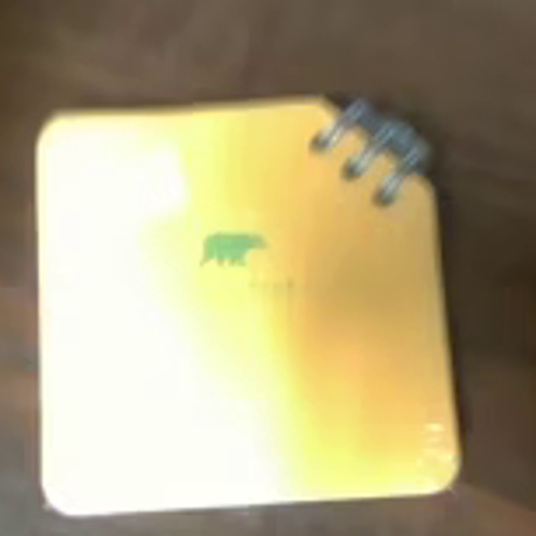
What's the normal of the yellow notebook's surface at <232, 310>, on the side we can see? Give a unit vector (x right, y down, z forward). [-0.01, -0.20, -0.98]
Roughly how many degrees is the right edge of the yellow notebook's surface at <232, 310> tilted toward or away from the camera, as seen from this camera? Toward the camera by 2°
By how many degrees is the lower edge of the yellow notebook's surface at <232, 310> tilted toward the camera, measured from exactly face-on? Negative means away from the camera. 9
